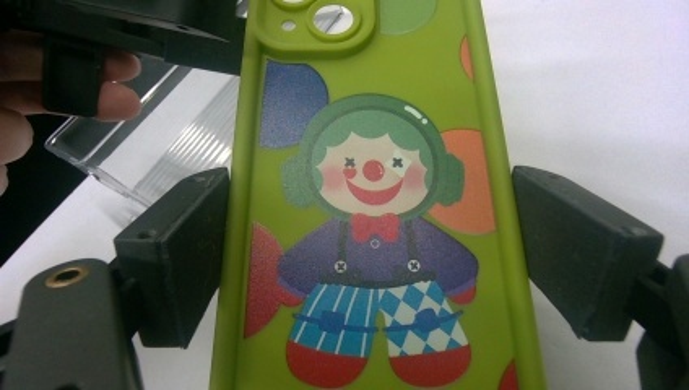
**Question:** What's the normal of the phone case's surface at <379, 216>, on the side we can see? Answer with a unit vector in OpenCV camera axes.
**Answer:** (-0.03, -0.25, -0.97)

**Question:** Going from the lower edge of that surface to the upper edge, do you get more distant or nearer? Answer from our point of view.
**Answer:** More distant.

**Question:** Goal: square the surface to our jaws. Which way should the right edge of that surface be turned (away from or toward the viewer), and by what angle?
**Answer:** Turn it 2° away from the viewer.

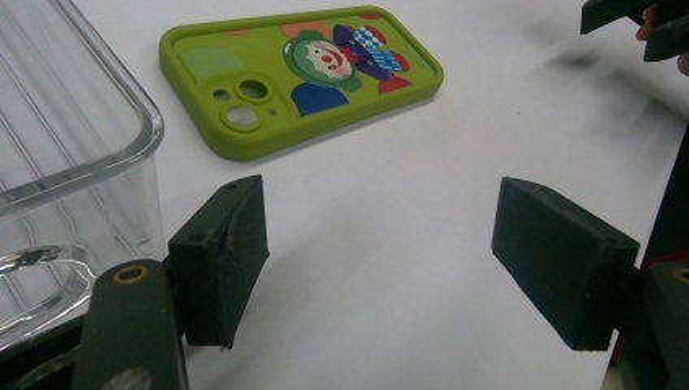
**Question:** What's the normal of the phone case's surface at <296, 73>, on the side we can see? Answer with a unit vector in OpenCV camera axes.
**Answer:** (0.30, -0.52, -0.80)

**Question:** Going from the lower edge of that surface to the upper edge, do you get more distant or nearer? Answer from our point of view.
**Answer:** More distant.

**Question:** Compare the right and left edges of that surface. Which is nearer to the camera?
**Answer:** The left edge.

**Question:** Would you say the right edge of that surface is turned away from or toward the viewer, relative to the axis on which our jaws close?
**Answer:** Away from the viewer.

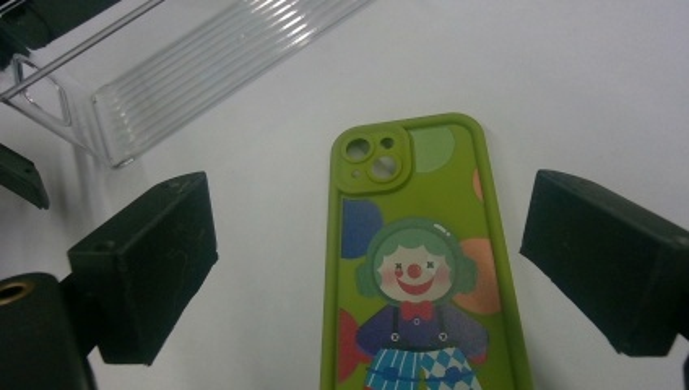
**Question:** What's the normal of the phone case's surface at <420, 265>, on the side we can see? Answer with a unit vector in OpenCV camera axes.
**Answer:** (-0.25, -0.45, -0.86)

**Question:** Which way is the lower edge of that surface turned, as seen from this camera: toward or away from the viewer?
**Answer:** Toward the viewer.

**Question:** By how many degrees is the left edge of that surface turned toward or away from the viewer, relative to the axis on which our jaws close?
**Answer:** 15° away from the viewer.

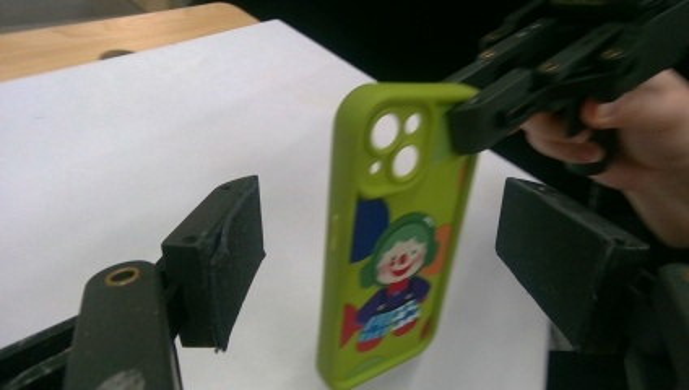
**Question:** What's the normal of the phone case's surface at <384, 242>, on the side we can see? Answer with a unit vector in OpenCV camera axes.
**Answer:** (0.53, 0.39, -0.76)

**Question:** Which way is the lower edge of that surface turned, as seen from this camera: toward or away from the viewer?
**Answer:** Away from the viewer.

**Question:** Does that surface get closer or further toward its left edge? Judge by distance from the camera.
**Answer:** Closer.

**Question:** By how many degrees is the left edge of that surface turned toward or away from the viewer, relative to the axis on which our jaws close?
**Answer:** 32° toward the viewer.

